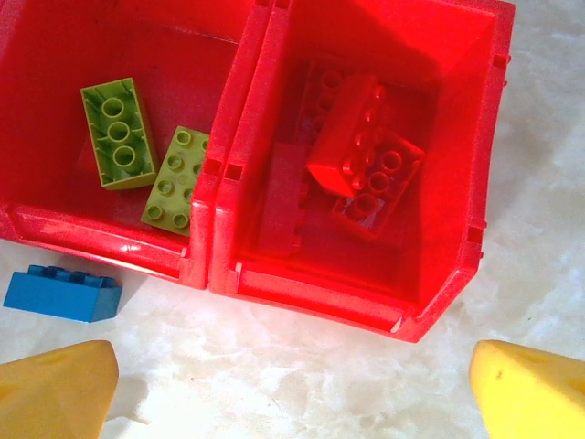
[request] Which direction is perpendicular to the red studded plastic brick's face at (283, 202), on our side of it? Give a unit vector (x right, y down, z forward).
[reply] (0.11, -0.14, -0.98)
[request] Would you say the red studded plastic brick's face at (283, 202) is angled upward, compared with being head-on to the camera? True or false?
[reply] true
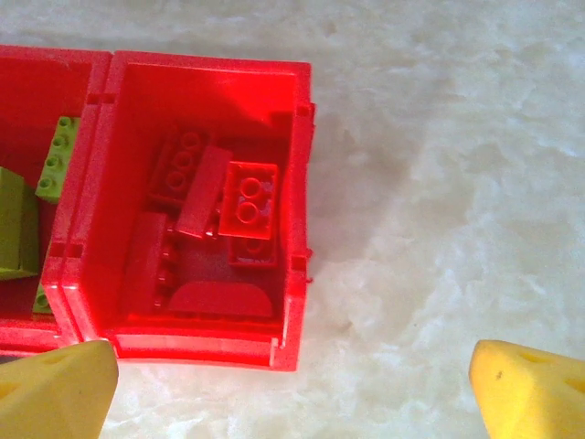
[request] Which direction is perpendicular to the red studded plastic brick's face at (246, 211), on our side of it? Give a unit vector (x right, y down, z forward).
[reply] (0.08, -0.31, -0.95)
